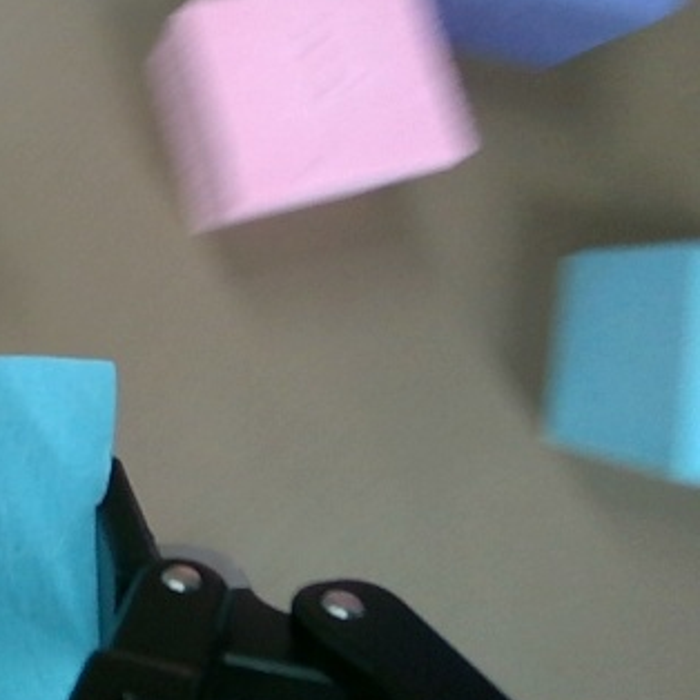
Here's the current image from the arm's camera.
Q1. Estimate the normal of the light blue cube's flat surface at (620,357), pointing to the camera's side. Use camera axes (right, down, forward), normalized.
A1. x=-0.93, y=-0.15, z=-0.34

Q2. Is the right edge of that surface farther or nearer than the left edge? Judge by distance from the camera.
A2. Nearer

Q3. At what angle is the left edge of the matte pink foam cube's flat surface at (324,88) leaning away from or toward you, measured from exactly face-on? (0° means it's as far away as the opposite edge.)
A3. 17° toward me

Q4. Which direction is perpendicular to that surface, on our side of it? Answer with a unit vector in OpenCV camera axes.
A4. x=0.32, y=0.06, z=-0.95

